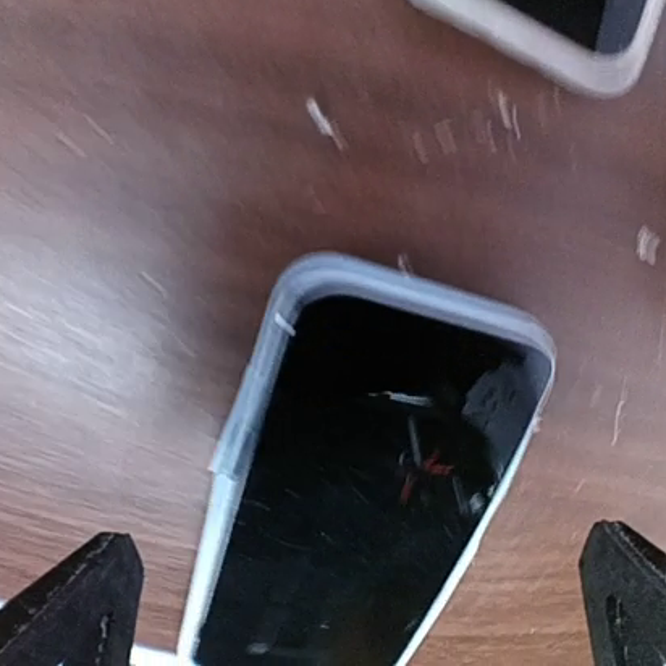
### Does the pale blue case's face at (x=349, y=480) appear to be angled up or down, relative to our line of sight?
Down

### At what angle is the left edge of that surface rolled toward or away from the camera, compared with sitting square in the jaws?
7° toward

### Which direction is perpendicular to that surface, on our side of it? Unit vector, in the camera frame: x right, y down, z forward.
x=0.08, y=0.31, z=-0.95

